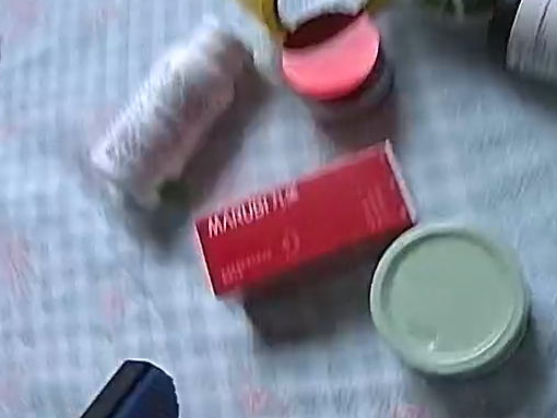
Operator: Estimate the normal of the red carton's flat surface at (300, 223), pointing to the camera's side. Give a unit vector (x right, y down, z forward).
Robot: (-0.32, -0.16, -0.93)
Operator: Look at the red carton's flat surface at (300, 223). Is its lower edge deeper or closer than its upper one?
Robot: closer
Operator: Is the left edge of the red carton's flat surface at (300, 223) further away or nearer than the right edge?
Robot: further away
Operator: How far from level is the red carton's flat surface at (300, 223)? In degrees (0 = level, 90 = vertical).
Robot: 5 deg
